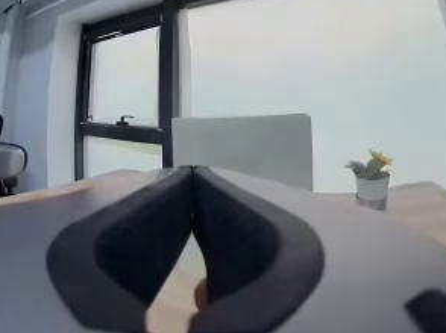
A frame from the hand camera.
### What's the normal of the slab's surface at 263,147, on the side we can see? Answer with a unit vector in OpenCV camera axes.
[-0.23, 0.28, -0.93]

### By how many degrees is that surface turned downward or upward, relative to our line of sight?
downward by 12°

